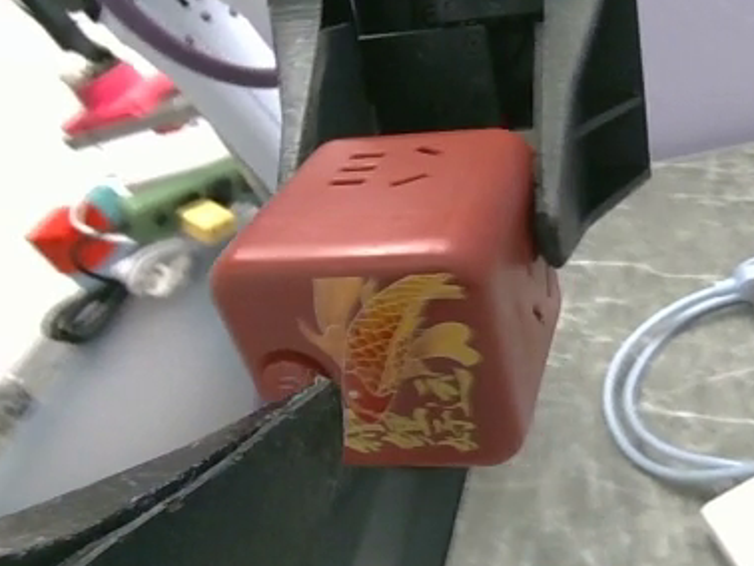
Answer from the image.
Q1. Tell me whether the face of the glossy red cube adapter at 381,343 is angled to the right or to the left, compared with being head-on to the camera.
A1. To the left.

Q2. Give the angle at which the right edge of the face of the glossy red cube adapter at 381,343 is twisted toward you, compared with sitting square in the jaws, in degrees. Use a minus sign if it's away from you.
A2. 5

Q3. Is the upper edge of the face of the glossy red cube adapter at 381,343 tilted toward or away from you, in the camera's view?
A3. Toward me.

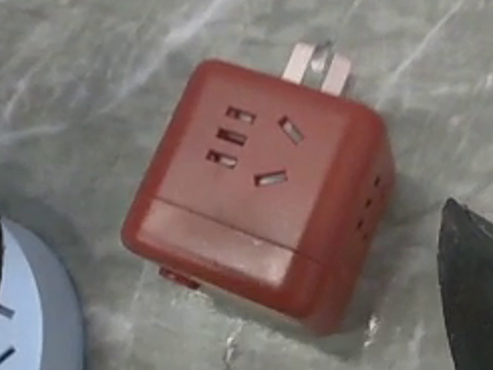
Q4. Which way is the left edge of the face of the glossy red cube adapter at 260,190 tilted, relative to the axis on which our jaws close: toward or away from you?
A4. Away from me.

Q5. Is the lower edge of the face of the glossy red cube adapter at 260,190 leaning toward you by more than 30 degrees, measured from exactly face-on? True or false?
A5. False.

